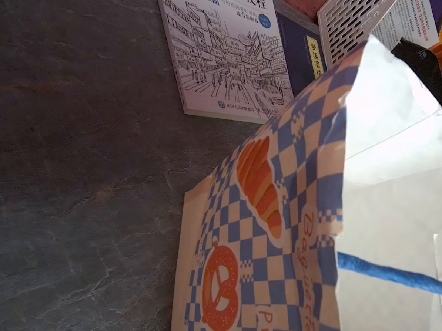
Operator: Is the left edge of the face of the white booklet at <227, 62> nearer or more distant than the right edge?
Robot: nearer
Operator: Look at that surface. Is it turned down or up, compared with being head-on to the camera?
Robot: up
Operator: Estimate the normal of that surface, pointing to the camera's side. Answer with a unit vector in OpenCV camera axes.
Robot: [0.42, -0.32, -0.85]
